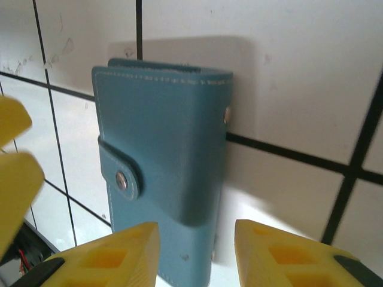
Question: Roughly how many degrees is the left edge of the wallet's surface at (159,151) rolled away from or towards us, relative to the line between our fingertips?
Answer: 38 degrees away.

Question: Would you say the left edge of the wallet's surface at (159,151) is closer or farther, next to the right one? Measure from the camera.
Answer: Farther.

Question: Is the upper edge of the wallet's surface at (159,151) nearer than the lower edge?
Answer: Yep.

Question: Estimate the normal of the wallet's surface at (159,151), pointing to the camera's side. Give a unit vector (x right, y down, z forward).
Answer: [-0.62, 0.27, -0.74]

